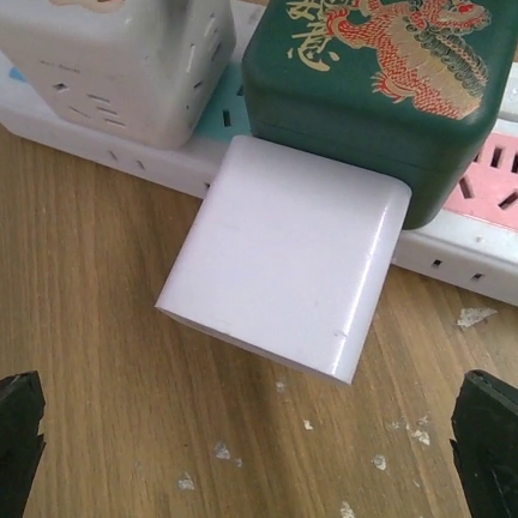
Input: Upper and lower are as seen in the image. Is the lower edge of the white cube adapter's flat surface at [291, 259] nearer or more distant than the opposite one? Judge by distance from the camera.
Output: Nearer
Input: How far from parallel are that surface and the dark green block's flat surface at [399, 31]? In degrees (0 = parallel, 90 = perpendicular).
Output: 1°
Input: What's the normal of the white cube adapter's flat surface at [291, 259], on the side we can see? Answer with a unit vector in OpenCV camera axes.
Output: (-0.10, -0.31, -0.95)
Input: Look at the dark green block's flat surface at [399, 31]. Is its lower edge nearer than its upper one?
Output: Yep
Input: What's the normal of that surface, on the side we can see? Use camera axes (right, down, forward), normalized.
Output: (-0.10, -0.30, -0.95)
